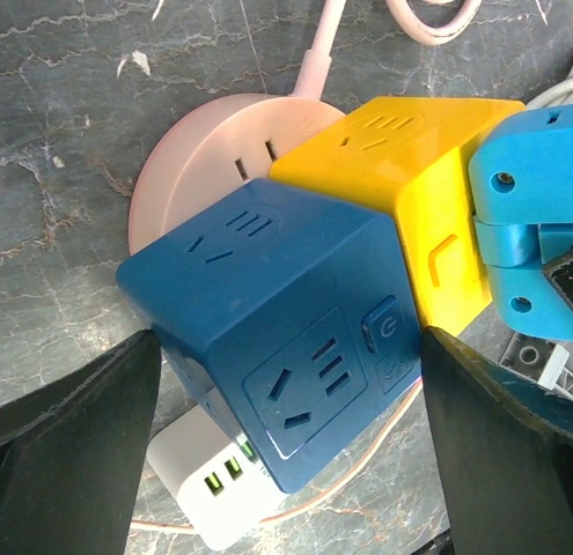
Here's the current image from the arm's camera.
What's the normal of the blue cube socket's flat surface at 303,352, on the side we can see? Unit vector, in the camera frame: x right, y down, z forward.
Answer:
[0.53, 0.25, -0.81]
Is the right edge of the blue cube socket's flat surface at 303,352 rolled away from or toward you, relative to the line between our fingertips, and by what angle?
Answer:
32° away.
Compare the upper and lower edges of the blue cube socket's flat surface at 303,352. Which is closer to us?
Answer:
Upper.
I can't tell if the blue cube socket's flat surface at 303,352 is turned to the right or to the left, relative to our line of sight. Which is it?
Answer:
Right.
